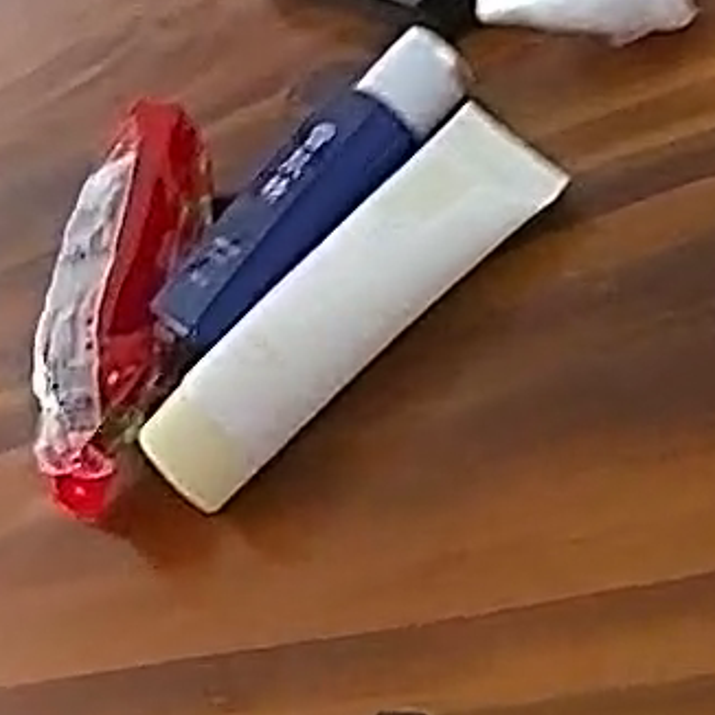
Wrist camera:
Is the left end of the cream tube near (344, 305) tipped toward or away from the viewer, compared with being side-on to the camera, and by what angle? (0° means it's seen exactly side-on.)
2 degrees toward the viewer

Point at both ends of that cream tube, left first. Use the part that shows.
(168, 482) and (528, 134)

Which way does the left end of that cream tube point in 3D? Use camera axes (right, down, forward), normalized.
(-0.72, 0.69, -0.02)

